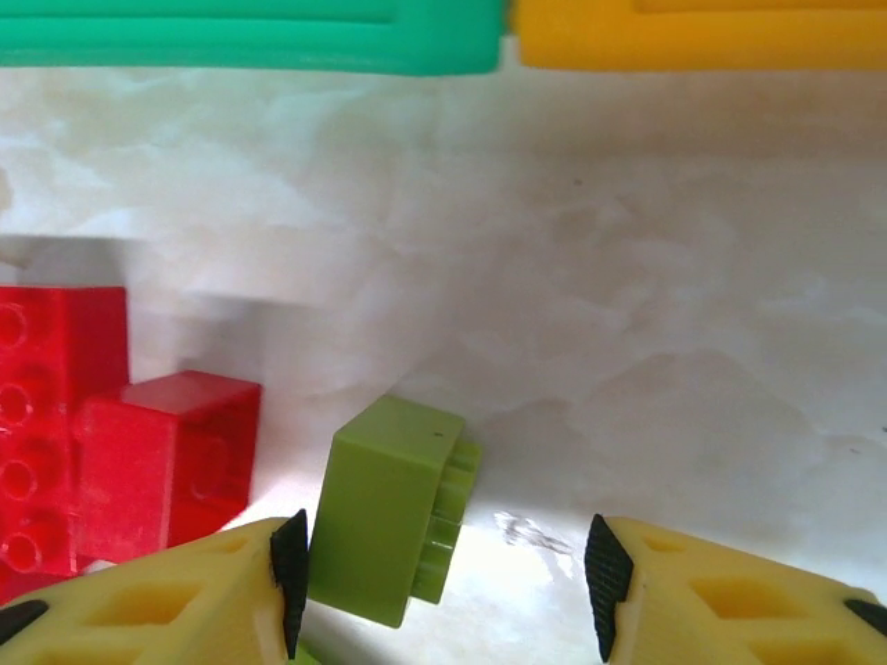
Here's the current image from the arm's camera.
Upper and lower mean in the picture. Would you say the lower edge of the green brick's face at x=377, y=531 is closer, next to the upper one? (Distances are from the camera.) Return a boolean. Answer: False
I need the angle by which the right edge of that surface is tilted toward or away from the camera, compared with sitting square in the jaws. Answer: 4° toward.
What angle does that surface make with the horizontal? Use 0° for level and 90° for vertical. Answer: 6°.
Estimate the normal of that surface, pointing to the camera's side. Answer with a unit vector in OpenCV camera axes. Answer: (-0.06, 0.08, -0.99)
